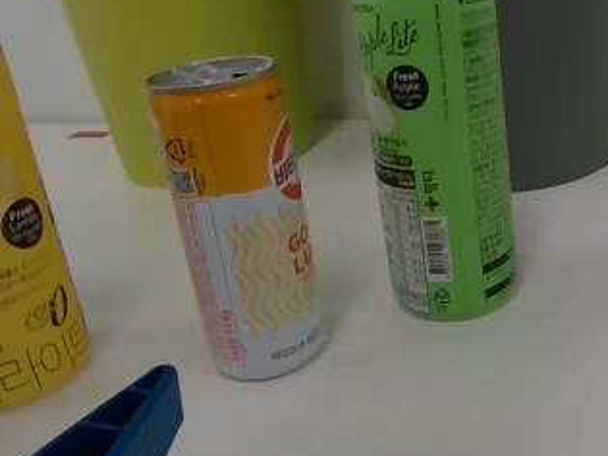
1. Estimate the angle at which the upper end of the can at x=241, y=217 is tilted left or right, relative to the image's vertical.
Left by 11 degrees.
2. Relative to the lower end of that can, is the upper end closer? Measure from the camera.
Yes.
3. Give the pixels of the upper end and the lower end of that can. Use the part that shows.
x=211, y=59 and x=272, y=376
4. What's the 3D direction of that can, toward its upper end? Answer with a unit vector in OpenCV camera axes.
x=-0.16, y=-0.91, z=-0.37
